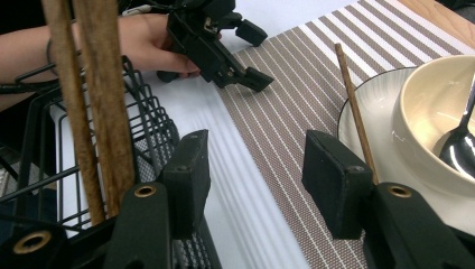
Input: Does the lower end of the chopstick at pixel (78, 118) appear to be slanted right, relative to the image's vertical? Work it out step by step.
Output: Ends: lower (100, 223); upper (53, 0)
Result: Yes.
